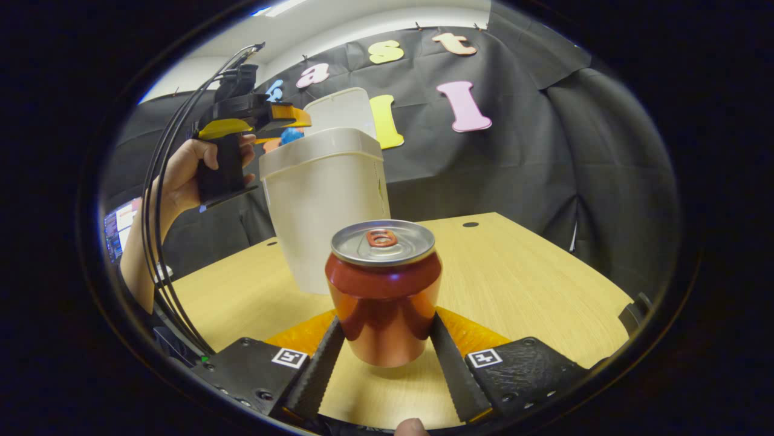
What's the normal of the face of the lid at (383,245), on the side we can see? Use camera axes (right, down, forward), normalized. (-0.03, -0.92, -0.40)
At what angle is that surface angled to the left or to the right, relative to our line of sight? 4° to the left
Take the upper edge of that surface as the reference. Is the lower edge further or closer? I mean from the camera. Closer
